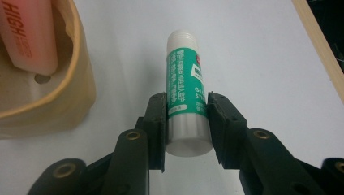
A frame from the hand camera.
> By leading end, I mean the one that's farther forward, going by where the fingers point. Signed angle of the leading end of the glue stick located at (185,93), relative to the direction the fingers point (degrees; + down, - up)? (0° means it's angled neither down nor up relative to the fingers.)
-42
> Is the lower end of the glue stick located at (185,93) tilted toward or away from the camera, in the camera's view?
toward the camera
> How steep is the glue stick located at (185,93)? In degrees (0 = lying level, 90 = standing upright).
11°
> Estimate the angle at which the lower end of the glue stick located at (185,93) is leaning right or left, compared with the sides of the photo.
right by 4°
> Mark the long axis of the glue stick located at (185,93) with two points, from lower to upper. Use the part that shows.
(190,156) and (180,30)
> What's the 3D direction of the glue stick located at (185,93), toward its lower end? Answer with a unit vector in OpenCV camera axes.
(0.03, 0.87, -0.50)
